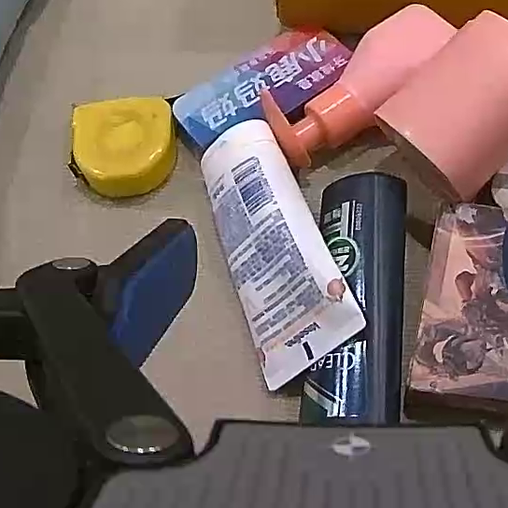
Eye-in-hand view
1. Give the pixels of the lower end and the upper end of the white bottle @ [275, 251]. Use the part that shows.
[321, 375] and [231, 125]
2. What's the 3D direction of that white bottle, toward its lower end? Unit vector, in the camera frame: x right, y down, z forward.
(0.30, 0.89, -0.34)
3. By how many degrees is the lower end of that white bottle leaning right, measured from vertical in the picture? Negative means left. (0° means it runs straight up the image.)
20
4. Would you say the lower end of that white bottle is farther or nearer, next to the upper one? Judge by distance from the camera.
nearer
